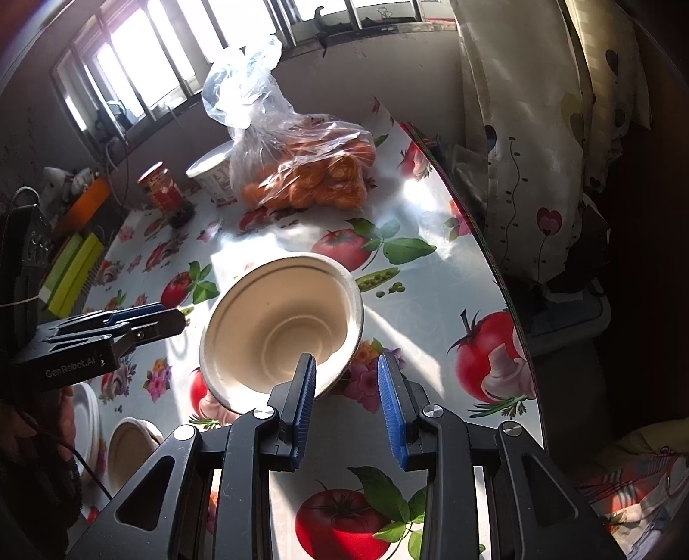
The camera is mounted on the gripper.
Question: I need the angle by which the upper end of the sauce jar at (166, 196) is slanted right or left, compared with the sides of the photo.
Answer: left by 36°

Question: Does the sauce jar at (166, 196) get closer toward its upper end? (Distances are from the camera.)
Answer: yes

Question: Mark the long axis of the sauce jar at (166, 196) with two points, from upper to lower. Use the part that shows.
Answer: (148, 169) and (186, 222)

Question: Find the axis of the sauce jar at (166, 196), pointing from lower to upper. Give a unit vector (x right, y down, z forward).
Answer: (-0.26, -0.61, -0.75)

